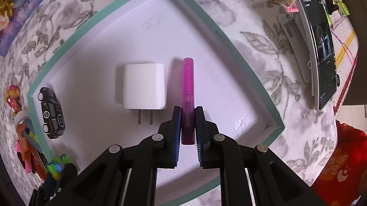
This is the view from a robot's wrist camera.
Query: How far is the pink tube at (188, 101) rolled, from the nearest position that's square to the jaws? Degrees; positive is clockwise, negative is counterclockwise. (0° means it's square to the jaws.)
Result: 1
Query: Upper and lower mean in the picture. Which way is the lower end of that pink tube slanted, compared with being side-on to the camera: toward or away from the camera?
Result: Toward the camera
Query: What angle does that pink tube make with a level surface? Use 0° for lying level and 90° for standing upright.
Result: 18 deg
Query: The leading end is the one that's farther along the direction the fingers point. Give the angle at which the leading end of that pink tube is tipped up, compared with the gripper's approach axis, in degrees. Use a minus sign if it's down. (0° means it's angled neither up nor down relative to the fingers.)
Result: 46
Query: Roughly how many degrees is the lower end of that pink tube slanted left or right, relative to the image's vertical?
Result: 0 deg
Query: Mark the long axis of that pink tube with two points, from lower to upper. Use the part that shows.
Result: (188, 144) and (188, 57)
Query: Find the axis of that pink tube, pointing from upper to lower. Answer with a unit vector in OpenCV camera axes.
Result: x=-0.02, y=0.95, z=-0.30
